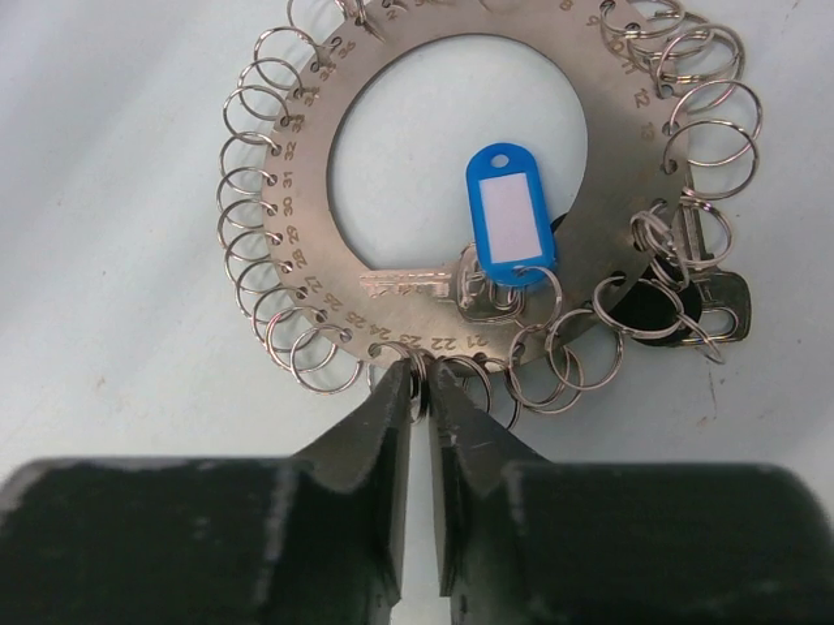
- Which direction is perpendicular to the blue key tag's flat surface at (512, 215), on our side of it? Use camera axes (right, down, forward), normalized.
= x=-0.23, y=-0.24, z=-0.94
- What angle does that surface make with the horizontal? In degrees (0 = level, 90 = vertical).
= 8 degrees
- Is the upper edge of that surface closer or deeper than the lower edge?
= Deeper
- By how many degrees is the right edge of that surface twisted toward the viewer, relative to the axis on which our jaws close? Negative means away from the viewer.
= 12
